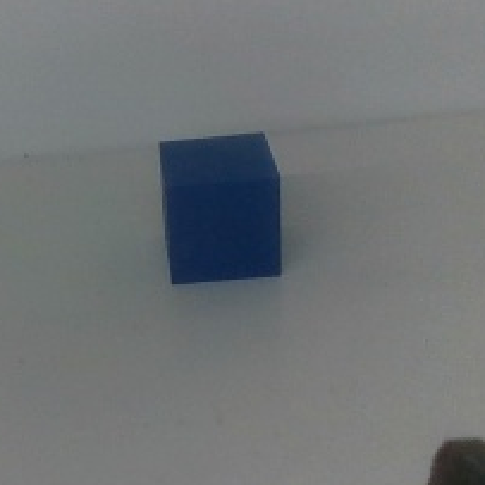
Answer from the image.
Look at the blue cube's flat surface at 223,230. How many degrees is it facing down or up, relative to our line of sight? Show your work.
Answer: Normal (right, down, forward): [0.08, 0.61, -0.79]
Result: 37° down
